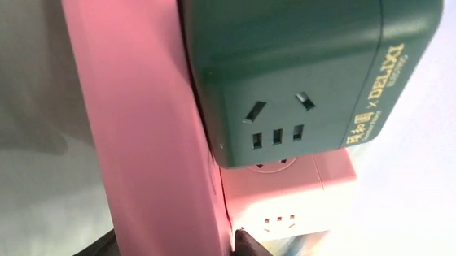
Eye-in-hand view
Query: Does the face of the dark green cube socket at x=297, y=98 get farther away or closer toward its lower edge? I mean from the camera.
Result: farther away
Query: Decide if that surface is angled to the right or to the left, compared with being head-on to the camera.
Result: right
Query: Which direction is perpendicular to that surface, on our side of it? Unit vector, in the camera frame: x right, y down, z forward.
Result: (0.14, 0.76, -0.63)
